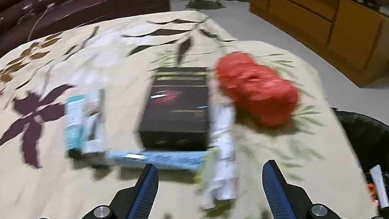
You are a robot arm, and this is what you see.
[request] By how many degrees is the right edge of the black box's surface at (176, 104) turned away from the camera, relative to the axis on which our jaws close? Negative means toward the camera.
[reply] 0
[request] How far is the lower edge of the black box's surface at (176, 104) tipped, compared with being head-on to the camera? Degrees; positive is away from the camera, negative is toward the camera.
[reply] -47
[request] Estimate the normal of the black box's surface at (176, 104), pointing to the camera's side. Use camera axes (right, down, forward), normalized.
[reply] [-0.03, -0.72, -0.70]
